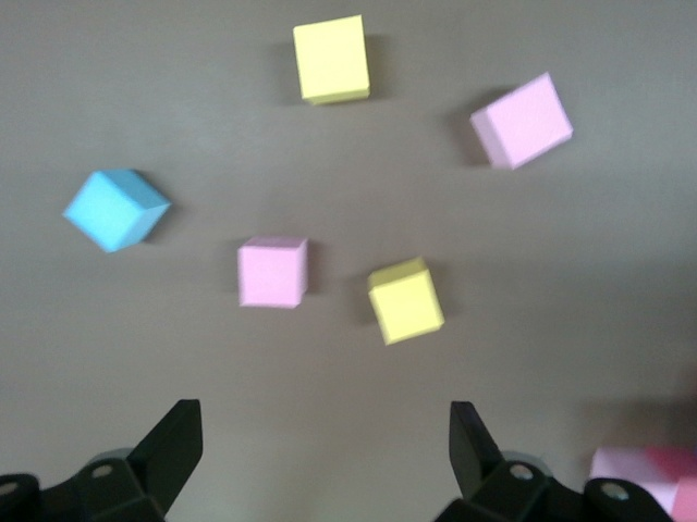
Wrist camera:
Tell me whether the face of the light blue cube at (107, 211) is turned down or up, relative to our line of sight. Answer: down
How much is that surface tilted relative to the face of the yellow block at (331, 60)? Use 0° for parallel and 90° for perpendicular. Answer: 0 deg
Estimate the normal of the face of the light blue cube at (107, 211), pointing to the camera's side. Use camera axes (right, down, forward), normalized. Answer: [-0.04, 0.26, -0.96]
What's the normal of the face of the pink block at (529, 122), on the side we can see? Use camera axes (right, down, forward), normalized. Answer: [-0.05, 0.25, -0.97]
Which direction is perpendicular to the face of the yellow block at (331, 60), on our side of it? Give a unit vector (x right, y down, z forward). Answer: [-0.05, 0.26, -0.96]
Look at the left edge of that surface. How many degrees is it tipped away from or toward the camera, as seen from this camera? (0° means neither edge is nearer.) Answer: away by 5 deg
